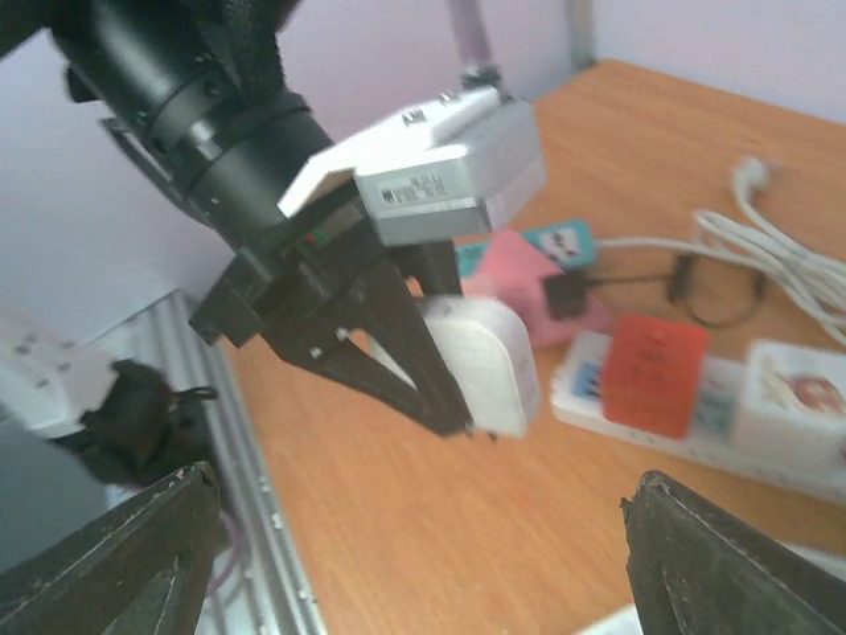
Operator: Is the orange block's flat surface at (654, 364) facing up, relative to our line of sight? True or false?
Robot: True.
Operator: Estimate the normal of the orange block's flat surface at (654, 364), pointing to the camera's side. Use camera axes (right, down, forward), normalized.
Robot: (-0.32, -0.61, -0.73)
